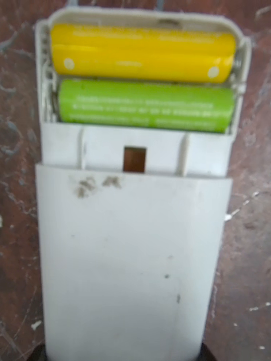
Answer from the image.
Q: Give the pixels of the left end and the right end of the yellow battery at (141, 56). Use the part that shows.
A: (51, 47) and (232, 65)
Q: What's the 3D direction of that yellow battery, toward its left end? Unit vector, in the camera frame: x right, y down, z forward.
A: [-1.00, -0.08, -0.05]
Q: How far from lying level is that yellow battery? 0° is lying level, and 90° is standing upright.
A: 2 degrees
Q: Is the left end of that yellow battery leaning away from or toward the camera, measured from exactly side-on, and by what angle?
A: toward the camera by 2 degrees
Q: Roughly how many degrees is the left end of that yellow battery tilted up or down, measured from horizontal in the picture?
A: up by 6 degrees
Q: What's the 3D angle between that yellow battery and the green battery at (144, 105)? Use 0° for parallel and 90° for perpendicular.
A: 1 degree
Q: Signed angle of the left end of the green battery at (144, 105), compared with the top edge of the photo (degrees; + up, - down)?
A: 5
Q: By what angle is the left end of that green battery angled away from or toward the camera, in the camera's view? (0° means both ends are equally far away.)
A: toward the camera by 3 degrees
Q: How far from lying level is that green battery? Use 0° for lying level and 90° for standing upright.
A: 1 degree
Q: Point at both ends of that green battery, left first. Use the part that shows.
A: (58, 97) and (233, 113)
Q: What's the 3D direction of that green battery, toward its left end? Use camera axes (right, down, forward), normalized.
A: [-1.00, -0.08, -0.03]
